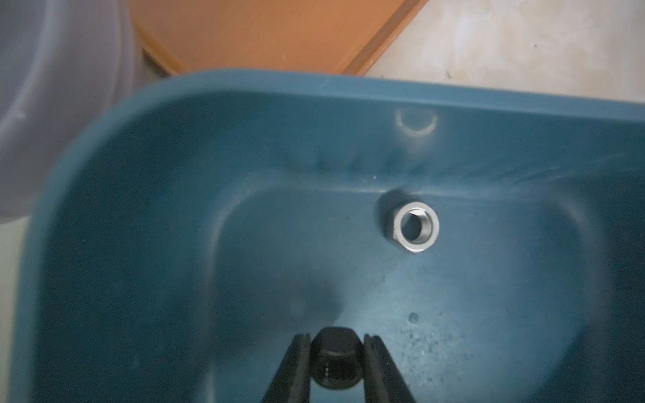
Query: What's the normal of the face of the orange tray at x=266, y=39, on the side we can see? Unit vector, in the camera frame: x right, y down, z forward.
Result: x=0.06, y=-0.07, z=-1.00
